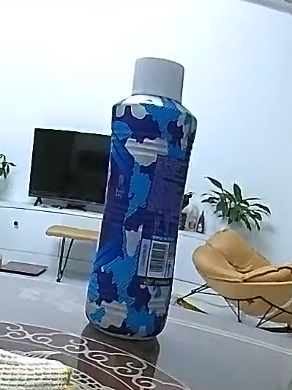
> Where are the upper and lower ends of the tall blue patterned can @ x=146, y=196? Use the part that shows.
x=164, y=59 and x=121, y=335
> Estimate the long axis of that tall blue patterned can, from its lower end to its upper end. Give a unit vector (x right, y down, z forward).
(0.17, -0.98, 0.01)
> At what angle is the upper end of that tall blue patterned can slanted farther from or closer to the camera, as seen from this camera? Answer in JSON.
{"direction": "none", "degrees": 0}
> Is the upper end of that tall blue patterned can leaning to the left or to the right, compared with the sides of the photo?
right
